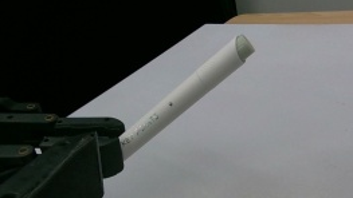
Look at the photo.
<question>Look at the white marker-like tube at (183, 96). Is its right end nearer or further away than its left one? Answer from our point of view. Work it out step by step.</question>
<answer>Ends: right (249, 42); left (116, 151)
Axis, left to right (right, down, forward): (0.71, -0.59, -0.38)
Result: nearer</answer>
